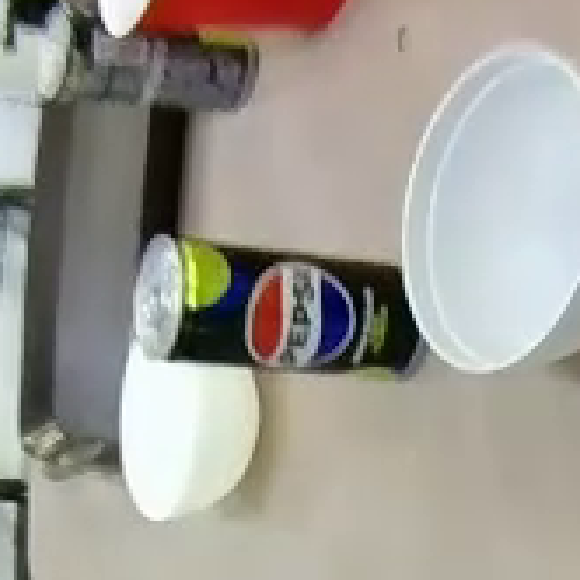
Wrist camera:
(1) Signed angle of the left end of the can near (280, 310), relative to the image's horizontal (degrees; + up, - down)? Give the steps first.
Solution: Ends: left (133, 299); right (425, 325)
Result: 5
